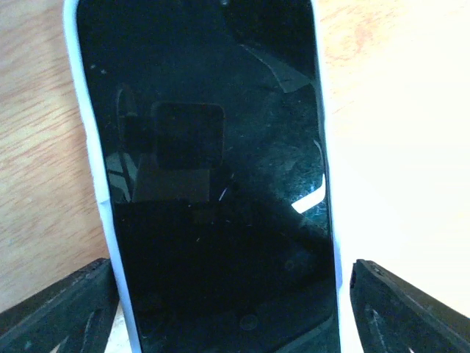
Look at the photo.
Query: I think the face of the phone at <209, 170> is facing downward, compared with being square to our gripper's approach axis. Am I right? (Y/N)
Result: N
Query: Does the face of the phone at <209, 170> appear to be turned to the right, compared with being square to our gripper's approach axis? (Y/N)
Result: Y
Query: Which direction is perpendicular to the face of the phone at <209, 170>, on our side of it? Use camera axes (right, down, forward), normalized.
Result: x=0.21, y=0.06, z=-0.98
